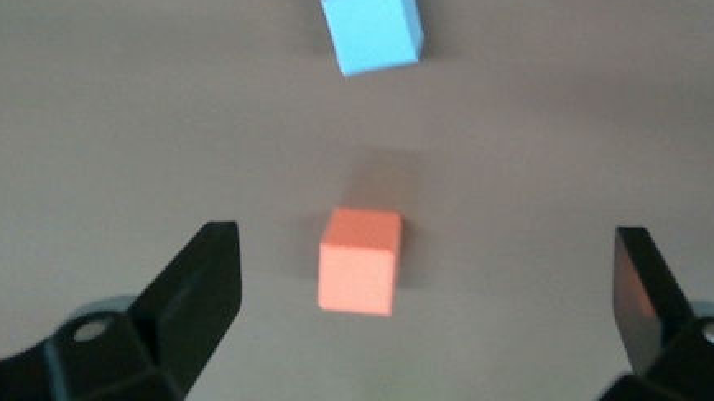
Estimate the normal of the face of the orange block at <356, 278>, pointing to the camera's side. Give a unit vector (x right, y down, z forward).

[-0.16, 0.47, -0.87]

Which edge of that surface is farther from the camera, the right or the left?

The left edge

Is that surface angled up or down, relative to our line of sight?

Down

